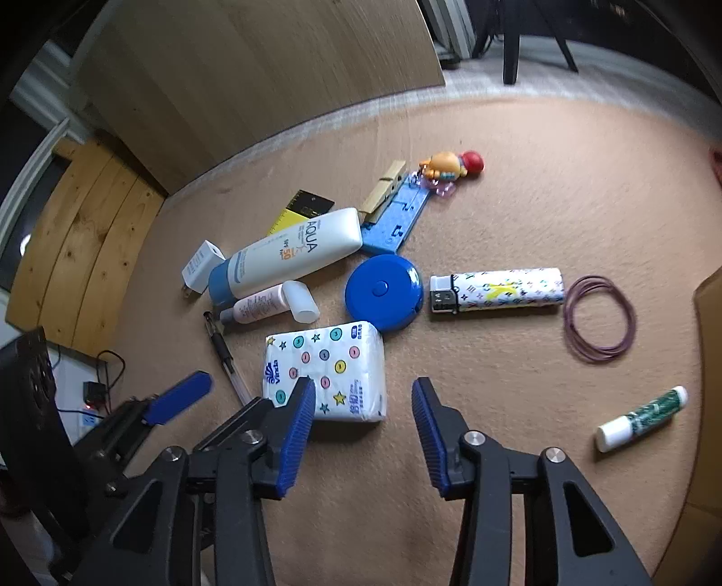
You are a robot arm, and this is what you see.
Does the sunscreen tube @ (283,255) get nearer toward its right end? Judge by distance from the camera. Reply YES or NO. YES
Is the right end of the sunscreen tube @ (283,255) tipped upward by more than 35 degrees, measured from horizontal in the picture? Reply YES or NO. NO
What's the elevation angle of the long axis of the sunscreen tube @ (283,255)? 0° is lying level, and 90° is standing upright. 2 degrees
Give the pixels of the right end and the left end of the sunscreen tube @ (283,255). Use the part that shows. (362,224) and (207,291)
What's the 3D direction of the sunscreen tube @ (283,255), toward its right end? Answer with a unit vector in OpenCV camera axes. (0.92, -0.29, -0.25)
